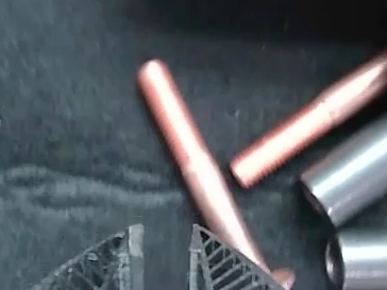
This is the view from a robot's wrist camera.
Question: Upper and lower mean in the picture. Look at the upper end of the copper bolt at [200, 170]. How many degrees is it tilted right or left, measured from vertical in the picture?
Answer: left by 27°

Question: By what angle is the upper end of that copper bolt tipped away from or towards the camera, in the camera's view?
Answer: 0°

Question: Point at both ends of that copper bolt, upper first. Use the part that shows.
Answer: [145, 63] and [256, 279]

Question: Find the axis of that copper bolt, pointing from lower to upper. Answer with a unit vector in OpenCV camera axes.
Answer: (-0.46, -0.89, 0.06)

